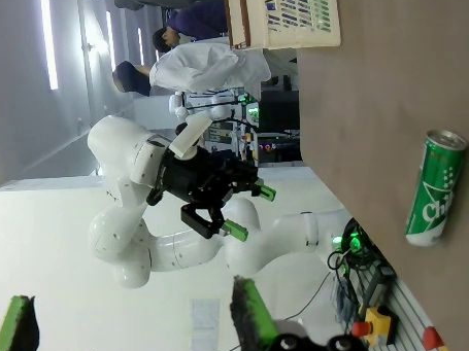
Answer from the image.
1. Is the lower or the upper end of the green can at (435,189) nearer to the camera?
The upper end.
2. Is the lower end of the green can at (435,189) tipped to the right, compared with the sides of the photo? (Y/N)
N
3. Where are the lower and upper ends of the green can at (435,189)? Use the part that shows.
(418,246) and (448,130)
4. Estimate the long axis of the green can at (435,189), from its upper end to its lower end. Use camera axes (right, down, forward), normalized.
[-0.03, 0.91, 0.40]
